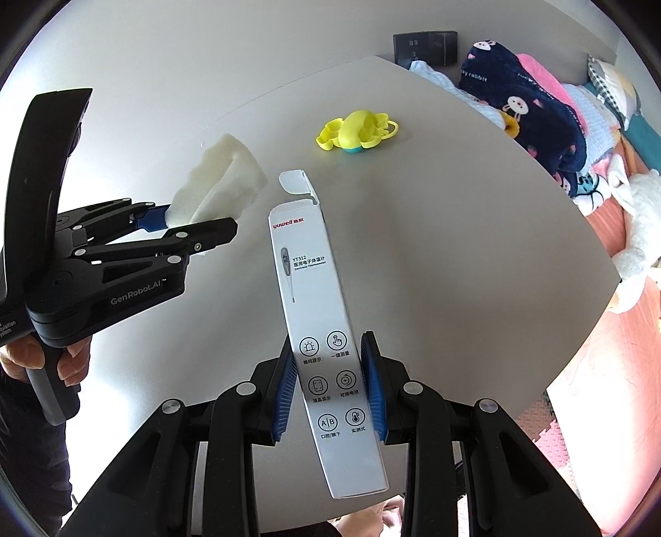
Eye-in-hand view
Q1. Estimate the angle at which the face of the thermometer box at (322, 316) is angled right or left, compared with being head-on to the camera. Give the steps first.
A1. Normal (right, down, forward): x=-0.05, y=-0.31, z=-0.95
Result: Left by 5 degrees

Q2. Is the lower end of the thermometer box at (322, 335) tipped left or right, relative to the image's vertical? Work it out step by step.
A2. Ends: lower (360, 496); upper (289, 171)
Result: Right

